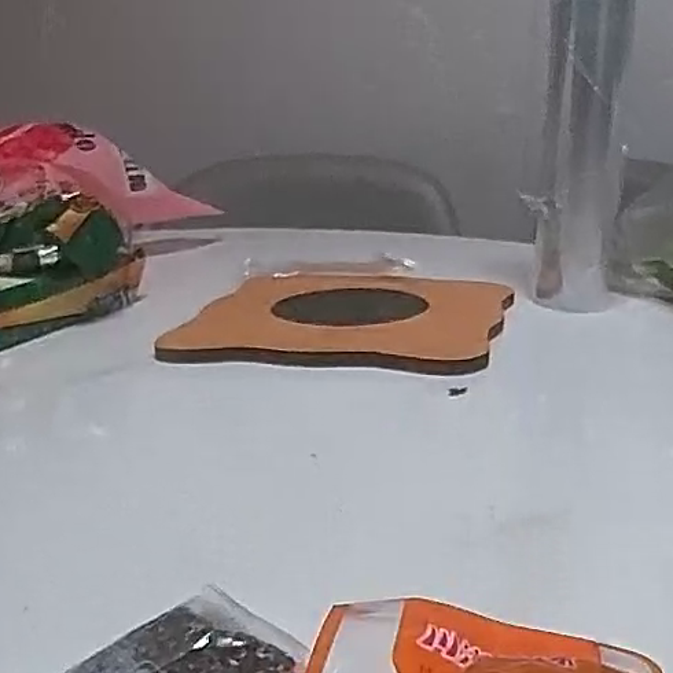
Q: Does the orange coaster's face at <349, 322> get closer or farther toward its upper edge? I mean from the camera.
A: Farther
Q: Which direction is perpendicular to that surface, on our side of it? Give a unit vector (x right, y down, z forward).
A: [-0.03, -0.95, -0.30]
